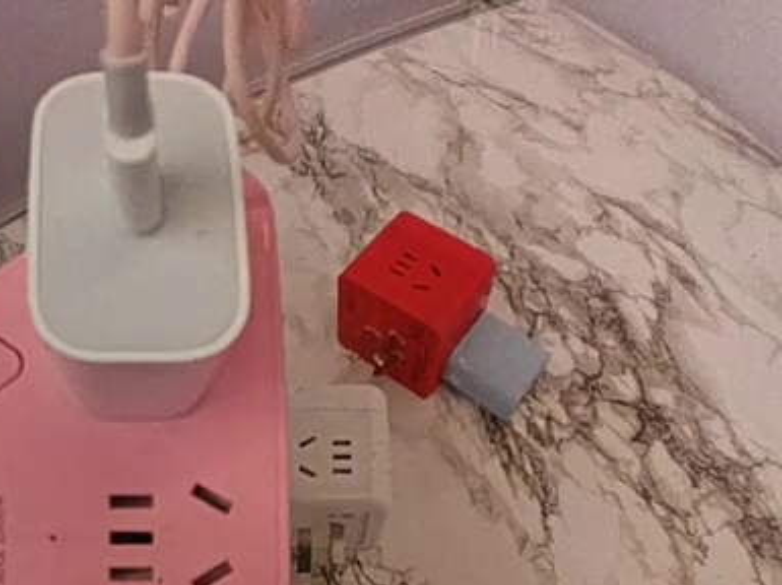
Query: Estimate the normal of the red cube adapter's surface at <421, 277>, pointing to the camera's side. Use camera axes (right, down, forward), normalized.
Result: [0.08, -0.63, -0.77]
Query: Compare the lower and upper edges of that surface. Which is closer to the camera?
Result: Lower
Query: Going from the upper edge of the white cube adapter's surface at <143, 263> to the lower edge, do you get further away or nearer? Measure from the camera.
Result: Nearer
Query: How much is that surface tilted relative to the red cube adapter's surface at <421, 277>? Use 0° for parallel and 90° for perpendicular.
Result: 24 degrees
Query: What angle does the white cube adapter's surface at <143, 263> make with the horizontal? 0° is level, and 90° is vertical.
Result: 24 degrees
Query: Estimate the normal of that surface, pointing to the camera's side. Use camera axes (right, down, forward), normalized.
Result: [0.32, -0.32, -0.89]
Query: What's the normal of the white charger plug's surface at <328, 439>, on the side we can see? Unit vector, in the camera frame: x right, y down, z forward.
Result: [0.08, -0.63, -0.77]
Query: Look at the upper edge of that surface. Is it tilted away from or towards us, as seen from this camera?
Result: Away
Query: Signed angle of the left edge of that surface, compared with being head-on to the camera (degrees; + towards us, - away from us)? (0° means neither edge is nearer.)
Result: 1
